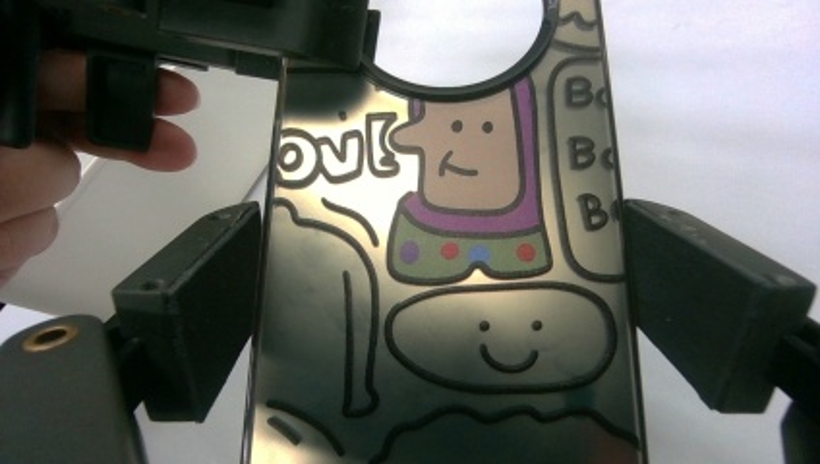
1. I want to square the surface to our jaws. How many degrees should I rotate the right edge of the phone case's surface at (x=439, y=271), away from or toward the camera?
Turn it away from the camera by 4°.
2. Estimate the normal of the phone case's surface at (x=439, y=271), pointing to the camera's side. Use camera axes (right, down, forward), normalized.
x=-0.06, y=-0.19, z=-0.98
